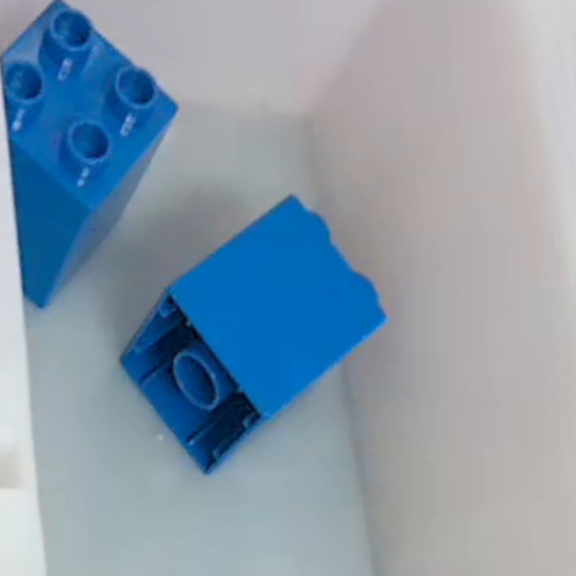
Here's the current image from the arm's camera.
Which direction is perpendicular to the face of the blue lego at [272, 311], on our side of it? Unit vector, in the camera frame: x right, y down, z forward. (0.43, -0.44, -0.78)
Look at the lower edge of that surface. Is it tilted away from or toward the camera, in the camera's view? toward
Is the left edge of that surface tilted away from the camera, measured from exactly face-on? no
